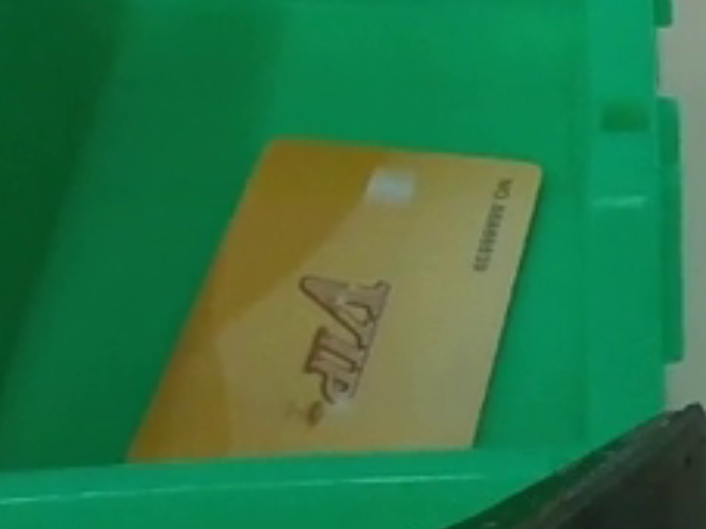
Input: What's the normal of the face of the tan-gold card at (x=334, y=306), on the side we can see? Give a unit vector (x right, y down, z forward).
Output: x=-0.16, y=-0.63, z=-0.76
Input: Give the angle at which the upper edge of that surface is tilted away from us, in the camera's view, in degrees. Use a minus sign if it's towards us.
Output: 38
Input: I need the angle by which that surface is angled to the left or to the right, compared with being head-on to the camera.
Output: 12° left.
